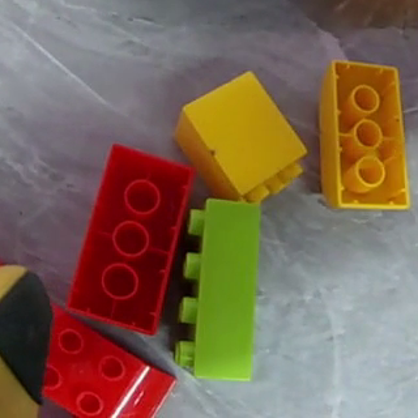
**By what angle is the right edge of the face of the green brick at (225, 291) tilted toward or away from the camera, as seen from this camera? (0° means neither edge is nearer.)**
Away by 10 degrees

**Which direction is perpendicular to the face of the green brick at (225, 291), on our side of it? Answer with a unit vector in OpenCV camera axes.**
(0.16, -0.20, -0.97)

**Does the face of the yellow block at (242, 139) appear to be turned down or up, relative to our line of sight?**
Up

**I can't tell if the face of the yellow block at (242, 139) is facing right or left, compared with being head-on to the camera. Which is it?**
Right

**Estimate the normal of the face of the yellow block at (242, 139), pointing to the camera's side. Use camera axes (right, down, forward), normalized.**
(0.17, -0.20, -0.97)

